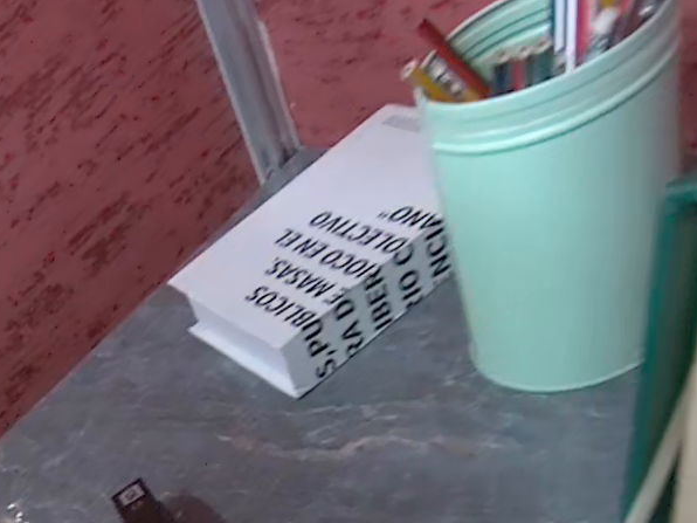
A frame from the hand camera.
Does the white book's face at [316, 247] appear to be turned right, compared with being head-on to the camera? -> no
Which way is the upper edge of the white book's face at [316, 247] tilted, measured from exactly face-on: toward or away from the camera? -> away from the camera
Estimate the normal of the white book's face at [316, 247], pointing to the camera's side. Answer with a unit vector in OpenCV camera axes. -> (-0.28, -0.81, -0.52)
